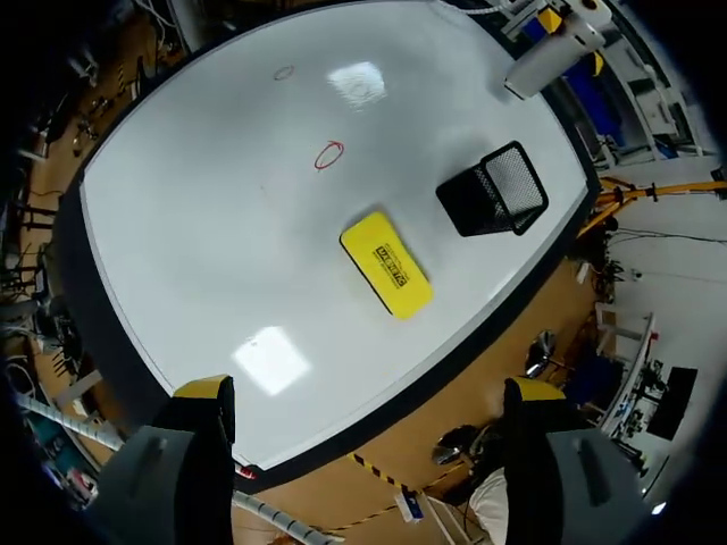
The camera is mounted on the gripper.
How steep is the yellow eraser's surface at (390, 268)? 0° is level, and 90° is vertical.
2 degrees.

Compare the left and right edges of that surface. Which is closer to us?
Left.

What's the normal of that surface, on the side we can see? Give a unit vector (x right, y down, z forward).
[0.16, 0.04, -0.99]

